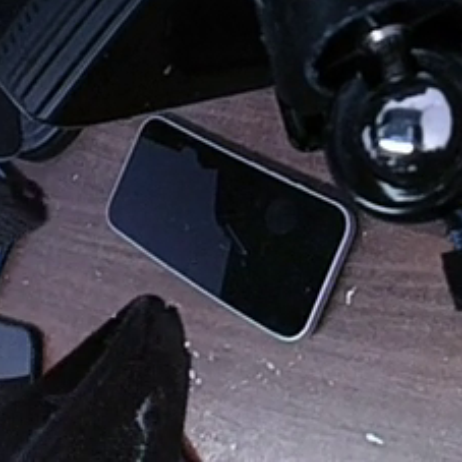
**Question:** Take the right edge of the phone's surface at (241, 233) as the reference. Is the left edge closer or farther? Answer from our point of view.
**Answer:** Farther.

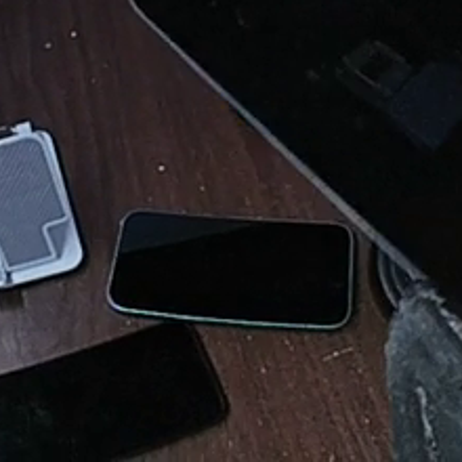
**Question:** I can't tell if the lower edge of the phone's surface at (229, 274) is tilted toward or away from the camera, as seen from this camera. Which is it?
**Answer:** Toward.

